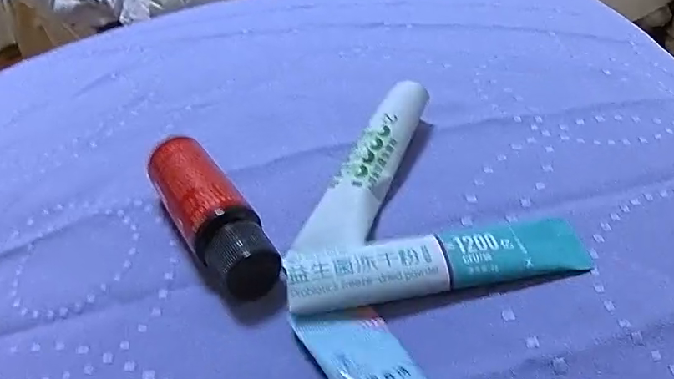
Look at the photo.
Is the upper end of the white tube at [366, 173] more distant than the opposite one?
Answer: yes
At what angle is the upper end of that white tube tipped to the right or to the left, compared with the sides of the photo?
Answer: 28° to the right
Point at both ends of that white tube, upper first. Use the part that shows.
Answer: [416, 83] and [317, 264]
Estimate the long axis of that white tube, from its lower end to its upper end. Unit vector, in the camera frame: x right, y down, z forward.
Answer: [0.40, -0.72, 0.56]
